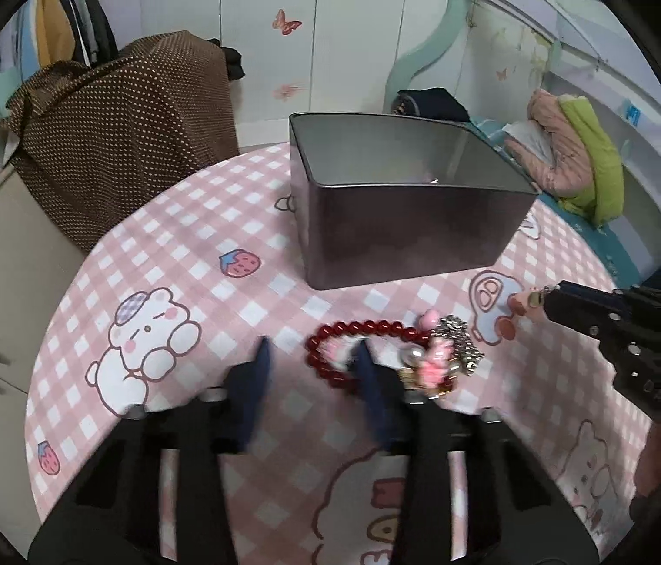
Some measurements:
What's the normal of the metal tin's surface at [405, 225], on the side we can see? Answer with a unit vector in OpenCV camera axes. [0.20, 0.80, -0.56]
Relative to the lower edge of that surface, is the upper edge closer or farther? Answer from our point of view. closer
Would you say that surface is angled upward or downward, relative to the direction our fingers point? downward
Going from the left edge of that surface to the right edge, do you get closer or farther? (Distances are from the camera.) farther
